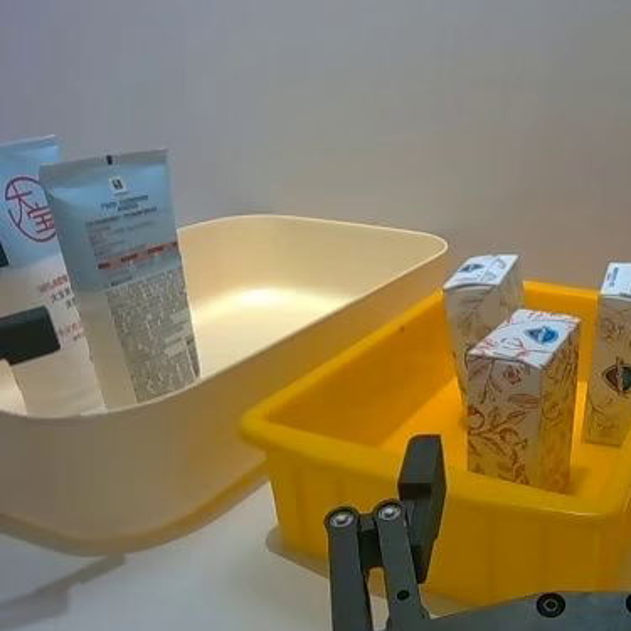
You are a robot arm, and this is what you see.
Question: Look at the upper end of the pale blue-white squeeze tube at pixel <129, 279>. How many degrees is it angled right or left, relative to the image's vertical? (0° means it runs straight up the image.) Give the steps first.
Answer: Ends: upper <95, 154>; lower <161, 396>
Result: Left by 15 degrees

